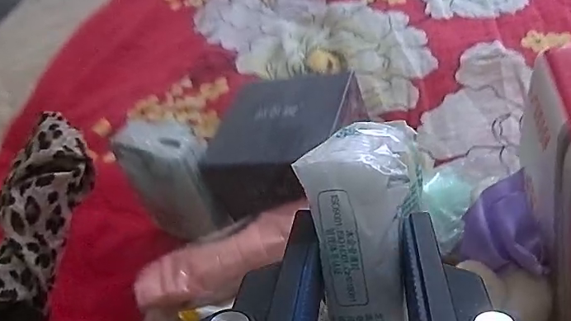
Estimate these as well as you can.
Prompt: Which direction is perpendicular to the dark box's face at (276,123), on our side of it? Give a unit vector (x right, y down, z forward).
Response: x=-0.36, y=-0.68, z=-0.64

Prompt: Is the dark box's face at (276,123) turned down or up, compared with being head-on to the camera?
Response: up

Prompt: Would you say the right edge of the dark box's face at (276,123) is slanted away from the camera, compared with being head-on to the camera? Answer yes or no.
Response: no

